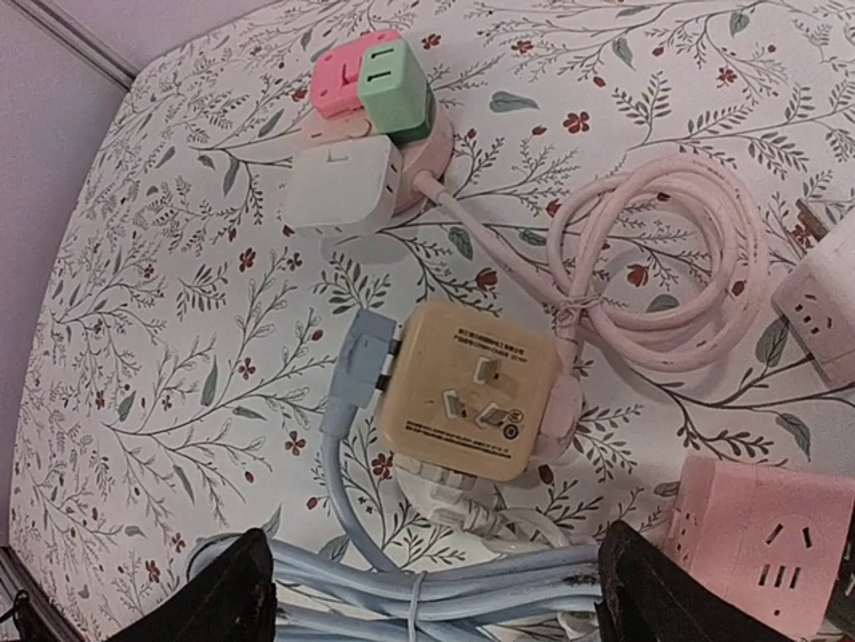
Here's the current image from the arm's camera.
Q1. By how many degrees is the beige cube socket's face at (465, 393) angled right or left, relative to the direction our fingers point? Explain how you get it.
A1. Normal (right, down, forward): x=0.13, y=-0.12, z=-0.98
Fingers: x=0.00, y=-0.42, z=0.91
Result: Right by 10°.

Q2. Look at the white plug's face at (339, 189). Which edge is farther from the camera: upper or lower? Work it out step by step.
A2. Normal (right, down, forward): x=-0.36, y=-0.25, z=-0.90
Result: Upper.

